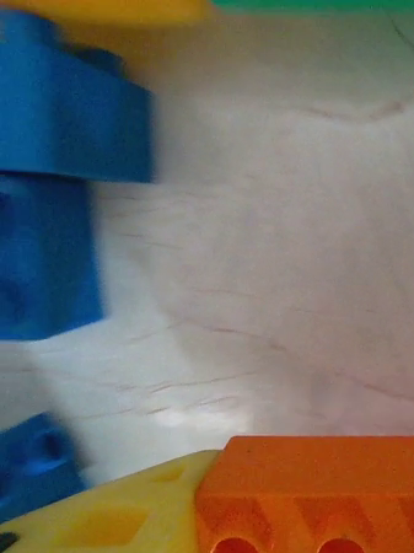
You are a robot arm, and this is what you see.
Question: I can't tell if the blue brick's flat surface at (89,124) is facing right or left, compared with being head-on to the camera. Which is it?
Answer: Right

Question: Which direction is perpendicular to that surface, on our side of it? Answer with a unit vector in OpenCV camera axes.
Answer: [0.90, 0.06, -0.43]

